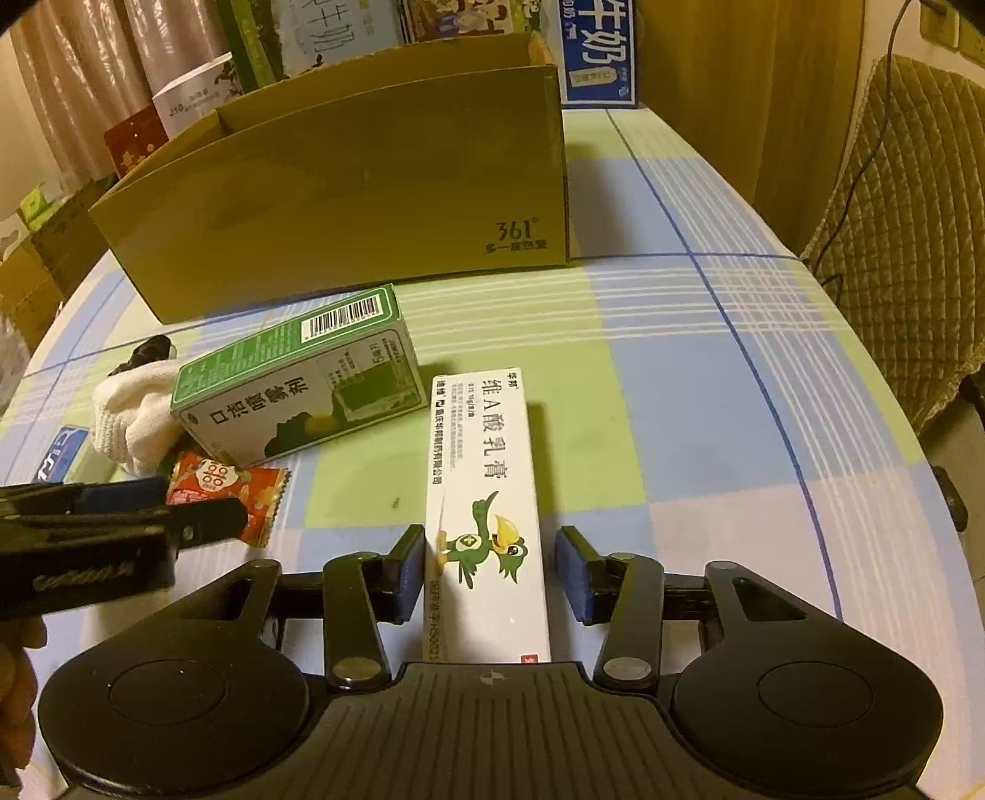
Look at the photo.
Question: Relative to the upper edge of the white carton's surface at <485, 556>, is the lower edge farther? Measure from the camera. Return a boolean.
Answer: False

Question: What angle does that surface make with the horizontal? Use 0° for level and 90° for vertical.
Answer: 4°.

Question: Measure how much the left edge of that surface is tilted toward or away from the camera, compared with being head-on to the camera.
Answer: 6° away.

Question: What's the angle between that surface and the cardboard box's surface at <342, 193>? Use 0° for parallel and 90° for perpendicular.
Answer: 85°.

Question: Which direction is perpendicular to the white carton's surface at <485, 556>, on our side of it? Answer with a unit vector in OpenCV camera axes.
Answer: [-0.08, -0.68, -0.73]

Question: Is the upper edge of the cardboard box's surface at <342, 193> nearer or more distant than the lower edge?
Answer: Nearer.

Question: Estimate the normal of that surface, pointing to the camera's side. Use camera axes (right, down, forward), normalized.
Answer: [-0.03, 0.80, -0.60]

